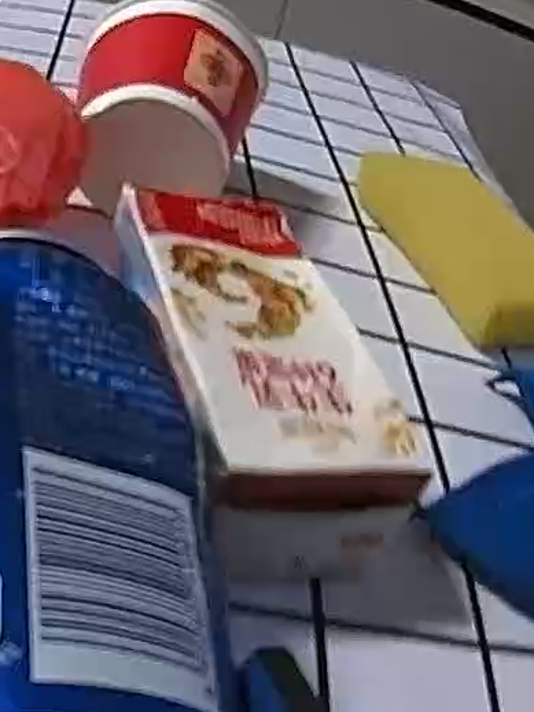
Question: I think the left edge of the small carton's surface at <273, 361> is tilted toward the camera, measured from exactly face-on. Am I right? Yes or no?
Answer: yes

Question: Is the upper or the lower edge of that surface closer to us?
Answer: lower

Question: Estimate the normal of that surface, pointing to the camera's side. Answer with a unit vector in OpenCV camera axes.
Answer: x=0.35, y=-0.77, z=-0.54

